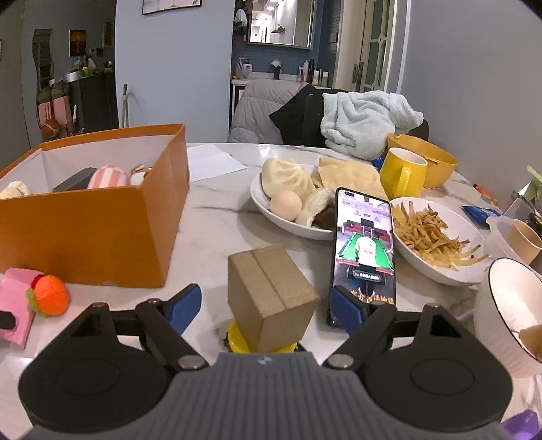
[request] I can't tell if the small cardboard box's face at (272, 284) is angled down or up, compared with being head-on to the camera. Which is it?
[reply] up
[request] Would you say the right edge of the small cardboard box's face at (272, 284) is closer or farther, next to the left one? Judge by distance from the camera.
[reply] farther
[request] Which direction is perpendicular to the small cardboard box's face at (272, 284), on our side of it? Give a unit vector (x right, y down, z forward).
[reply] x=0.11, y=-0.82, z=-0.56
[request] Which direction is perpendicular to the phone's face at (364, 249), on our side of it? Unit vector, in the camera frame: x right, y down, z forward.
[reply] x=0.14, y=-0.53, z=-0.83
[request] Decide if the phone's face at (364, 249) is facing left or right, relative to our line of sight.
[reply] right
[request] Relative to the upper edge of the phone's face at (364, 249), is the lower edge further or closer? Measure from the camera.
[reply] closer
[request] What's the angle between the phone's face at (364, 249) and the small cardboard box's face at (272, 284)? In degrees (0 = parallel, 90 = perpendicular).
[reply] 23°
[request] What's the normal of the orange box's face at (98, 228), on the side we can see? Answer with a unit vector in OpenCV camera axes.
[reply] x=0.15, y=0.58, z=-0.80
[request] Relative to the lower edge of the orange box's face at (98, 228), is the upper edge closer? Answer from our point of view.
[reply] yep
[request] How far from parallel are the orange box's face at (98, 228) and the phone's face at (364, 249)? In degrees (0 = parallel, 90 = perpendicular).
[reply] 67°
